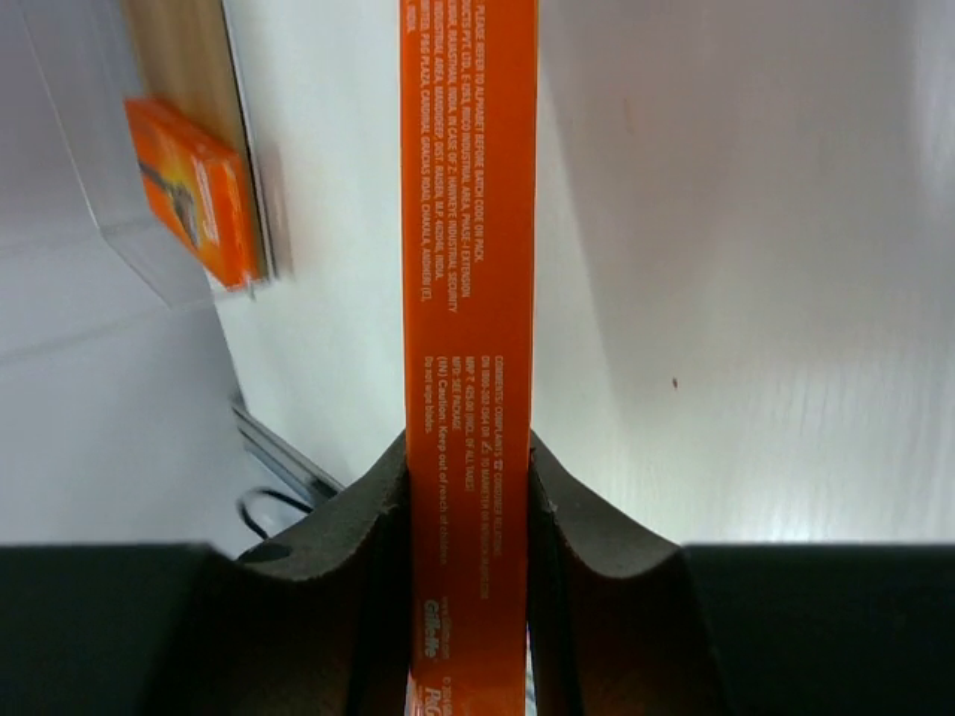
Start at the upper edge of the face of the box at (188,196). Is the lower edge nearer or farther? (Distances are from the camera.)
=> farther
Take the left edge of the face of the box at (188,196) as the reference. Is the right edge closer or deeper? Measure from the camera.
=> closer
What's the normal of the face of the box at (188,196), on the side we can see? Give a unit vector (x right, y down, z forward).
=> [-0.73, 0.34, -0.59]
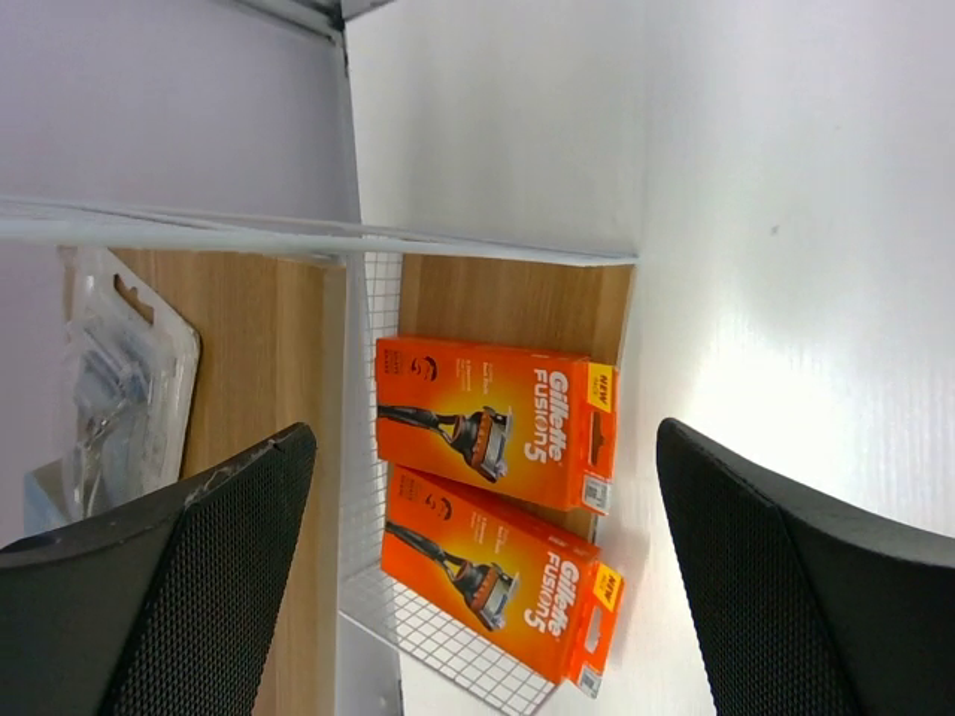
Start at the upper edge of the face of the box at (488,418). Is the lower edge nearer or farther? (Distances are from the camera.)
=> farther
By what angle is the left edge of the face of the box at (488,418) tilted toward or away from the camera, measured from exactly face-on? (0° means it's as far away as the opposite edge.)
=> 35° away
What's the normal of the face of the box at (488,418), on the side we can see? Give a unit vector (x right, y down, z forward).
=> [-0.58, 0.13, -0.81]
